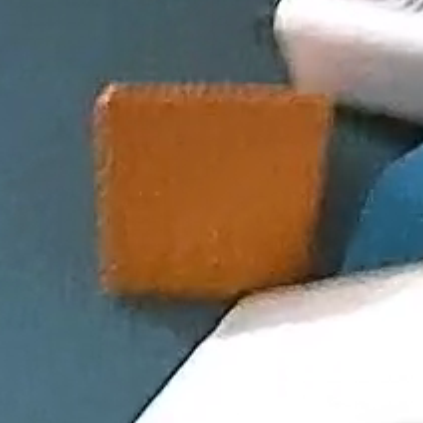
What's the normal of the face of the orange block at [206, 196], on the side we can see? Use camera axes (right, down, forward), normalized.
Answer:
x=-0.05, y=0.71, z=-0.70
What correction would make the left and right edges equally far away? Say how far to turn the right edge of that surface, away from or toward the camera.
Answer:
Turn it 4 deg away from the camera.
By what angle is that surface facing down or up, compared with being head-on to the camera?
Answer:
45 deg down.
